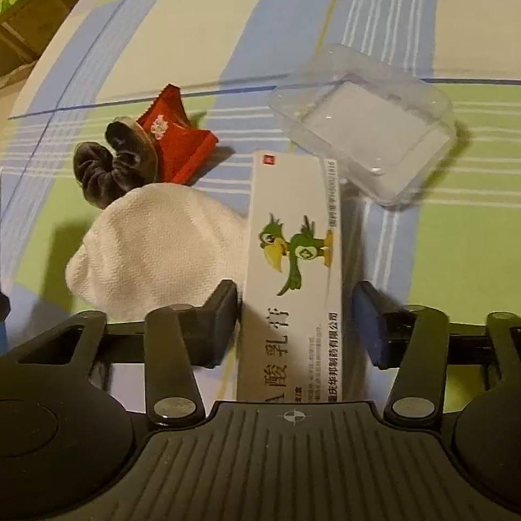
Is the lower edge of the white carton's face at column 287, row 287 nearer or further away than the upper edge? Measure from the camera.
Nearer
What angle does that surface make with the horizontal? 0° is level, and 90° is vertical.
32 degrees
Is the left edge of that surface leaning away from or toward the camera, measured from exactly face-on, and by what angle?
Toward by 10 degrees
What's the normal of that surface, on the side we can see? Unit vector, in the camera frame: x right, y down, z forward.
(0.11, -0.33, -0.94)
